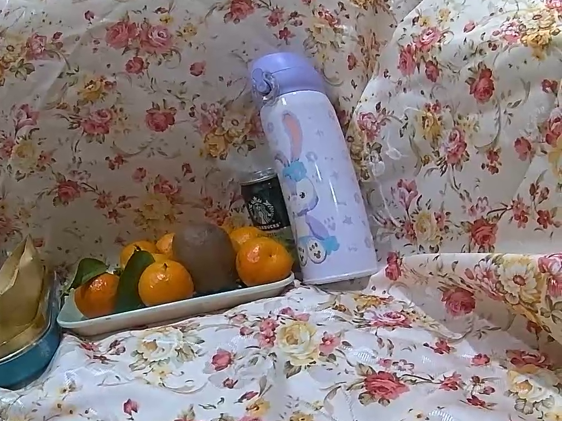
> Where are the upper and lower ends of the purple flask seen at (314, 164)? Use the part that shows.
(272, 53) and (342, 281)
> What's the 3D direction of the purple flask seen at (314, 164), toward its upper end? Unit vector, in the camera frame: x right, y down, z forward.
[-0.23, -0.96, 0.14]
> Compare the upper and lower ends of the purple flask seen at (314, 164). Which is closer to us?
lower
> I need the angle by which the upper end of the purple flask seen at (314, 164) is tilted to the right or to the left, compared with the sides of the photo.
17° left
